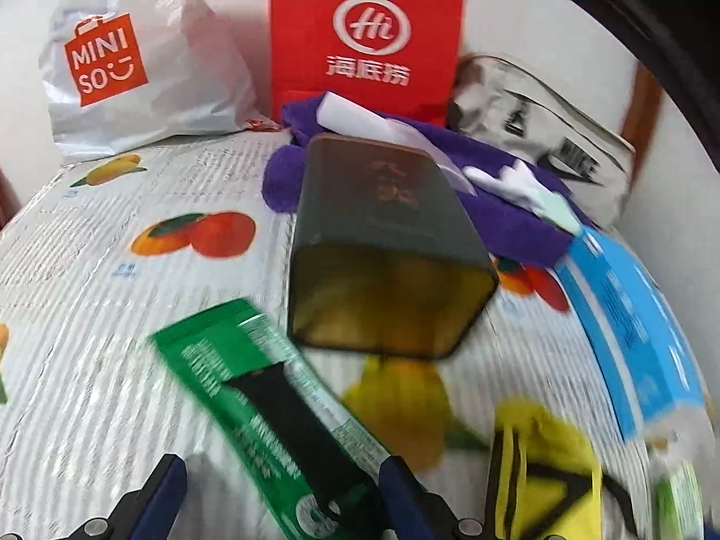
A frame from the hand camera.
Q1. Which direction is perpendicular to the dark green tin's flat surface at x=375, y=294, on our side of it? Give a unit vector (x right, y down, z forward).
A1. x=0.04, y=0.66, z=-0.75

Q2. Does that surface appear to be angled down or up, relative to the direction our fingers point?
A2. Down.

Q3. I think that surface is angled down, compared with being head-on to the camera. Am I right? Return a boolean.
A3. True

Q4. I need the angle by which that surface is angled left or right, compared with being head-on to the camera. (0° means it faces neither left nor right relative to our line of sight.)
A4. 5° right.

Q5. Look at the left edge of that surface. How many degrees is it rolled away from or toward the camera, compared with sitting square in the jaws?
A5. 6° away from the camera.

